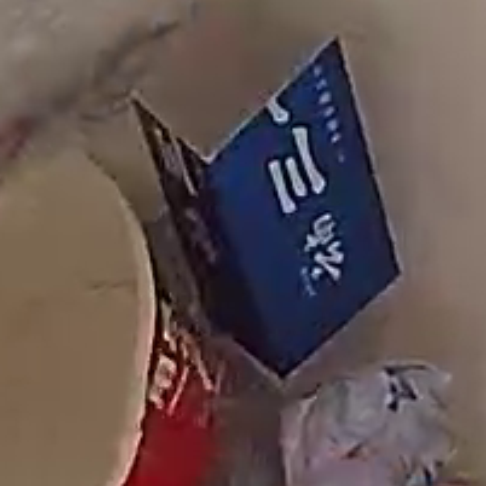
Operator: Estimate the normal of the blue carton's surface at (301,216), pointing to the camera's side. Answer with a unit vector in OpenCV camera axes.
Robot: (0.66, 0.42, -0.63)
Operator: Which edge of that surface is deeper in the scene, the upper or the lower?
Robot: Lower
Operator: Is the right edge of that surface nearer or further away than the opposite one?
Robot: Further away
